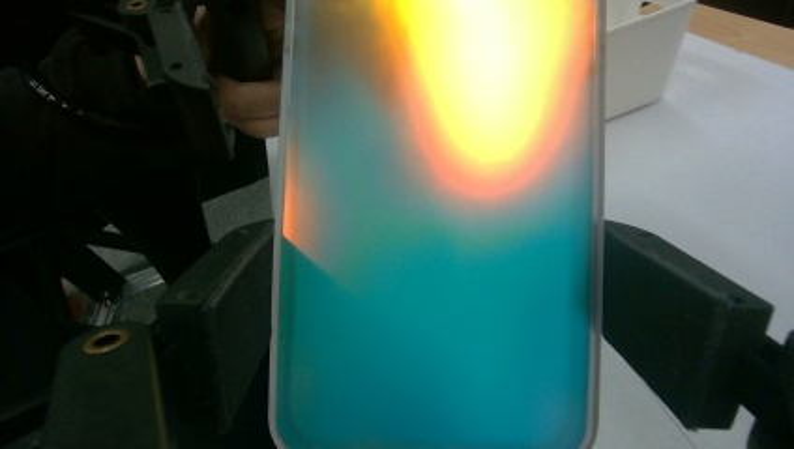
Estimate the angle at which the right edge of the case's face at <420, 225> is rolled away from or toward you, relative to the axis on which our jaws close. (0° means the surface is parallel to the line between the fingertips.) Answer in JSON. {"direction": "toward", "degrees": 5}
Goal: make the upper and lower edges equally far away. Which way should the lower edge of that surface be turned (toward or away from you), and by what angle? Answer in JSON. {"turn": "away", "degrees": 1}
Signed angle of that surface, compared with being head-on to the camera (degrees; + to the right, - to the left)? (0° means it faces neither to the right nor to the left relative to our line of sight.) -2
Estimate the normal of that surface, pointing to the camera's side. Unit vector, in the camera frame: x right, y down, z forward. [-0.09, -0.02, -1.00]
